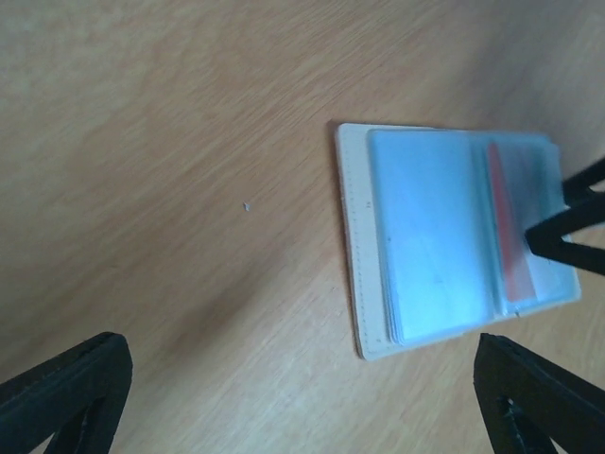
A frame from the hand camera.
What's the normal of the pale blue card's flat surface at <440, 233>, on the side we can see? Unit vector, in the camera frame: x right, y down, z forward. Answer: [0.37, -0.11, -0.92]
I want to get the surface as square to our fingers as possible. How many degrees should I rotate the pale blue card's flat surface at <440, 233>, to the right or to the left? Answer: Turn it left by 26°
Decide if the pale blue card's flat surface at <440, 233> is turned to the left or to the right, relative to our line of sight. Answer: Right
